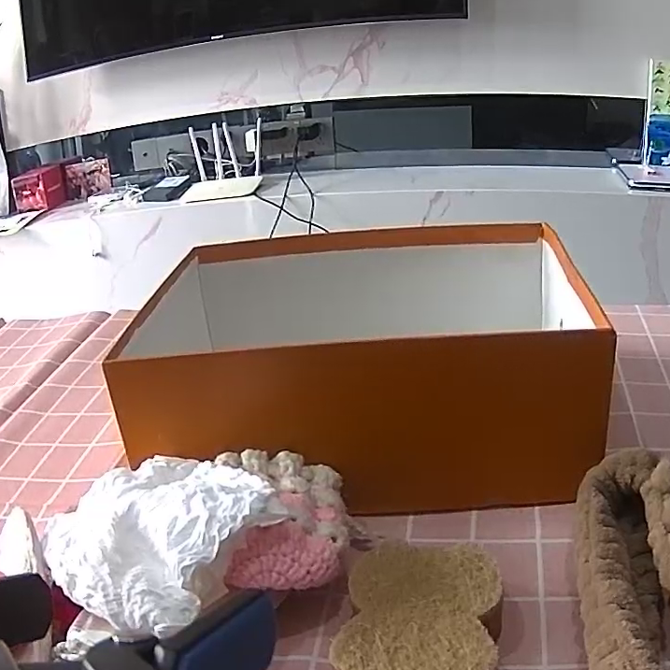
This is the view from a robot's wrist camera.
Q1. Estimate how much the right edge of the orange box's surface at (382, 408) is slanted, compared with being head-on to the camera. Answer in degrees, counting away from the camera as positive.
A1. -2

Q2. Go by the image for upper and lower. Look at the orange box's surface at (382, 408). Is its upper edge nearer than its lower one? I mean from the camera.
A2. yes

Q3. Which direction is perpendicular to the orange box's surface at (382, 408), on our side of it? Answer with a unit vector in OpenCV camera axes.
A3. [-0.09, 0.43, -0.90]

